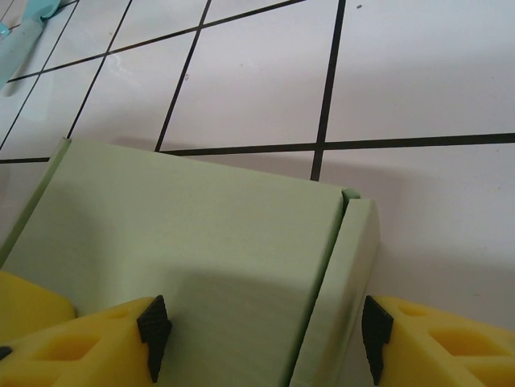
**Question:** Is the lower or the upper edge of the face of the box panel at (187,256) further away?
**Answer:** upper

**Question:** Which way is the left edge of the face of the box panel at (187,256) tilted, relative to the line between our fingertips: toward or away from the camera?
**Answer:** away

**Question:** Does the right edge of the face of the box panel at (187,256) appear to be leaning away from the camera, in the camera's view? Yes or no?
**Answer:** no

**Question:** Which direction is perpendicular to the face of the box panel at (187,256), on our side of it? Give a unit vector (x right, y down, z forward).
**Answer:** x=-0.39, y=-0.38, z=-0.84

